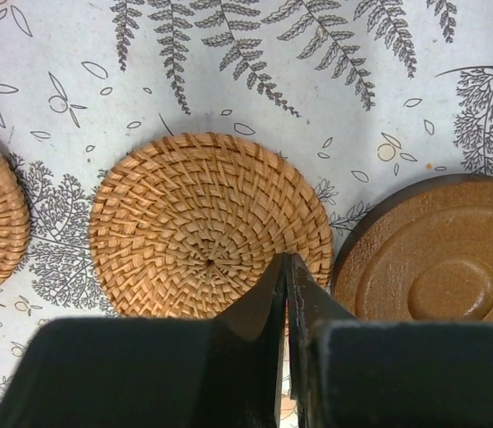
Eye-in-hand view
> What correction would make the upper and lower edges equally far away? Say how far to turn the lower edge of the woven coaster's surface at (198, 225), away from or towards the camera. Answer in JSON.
{"turn": "towards", "degrees": 20}
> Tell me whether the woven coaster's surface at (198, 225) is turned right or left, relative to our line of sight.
left
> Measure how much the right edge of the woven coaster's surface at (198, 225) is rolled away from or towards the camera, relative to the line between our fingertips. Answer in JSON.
{"direction": "away", "degrees": 1}
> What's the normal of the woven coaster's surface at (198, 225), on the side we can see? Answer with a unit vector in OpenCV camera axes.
x=-0.10, y=0.31, z=-0.95
